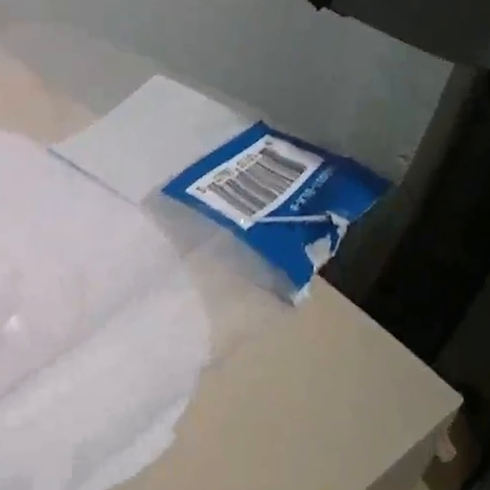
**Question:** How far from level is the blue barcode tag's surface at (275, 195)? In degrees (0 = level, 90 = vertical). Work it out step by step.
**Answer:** Normal (right, down, forward): x=0.18, y=-0.78, z=-0.60
Up: x=0.31, y=-0.73, z=-0.60
Result: 8°

